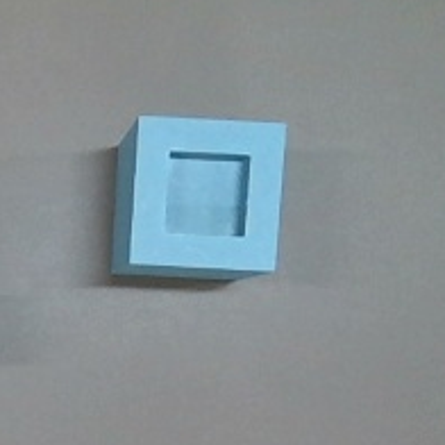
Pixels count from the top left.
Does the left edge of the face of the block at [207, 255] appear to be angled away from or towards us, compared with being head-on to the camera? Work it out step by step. Normal (right, down, forward): [0.25, -0.13, -0.96]
Result: towards us
